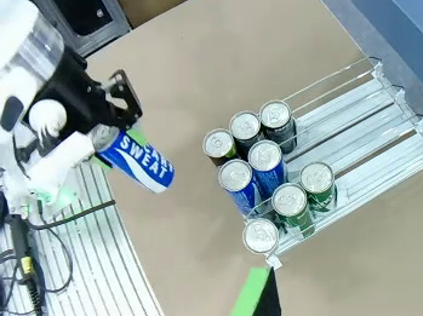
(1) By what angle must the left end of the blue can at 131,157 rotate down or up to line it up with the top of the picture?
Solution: Turn it 34 deg down.
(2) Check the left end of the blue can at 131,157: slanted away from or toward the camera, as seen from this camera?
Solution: Toward the camera.
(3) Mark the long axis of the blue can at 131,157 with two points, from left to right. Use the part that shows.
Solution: 92,129 and 171,183
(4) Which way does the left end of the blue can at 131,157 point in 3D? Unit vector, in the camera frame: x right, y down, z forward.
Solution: x=-0.54, y=-0.42, z=-0.73
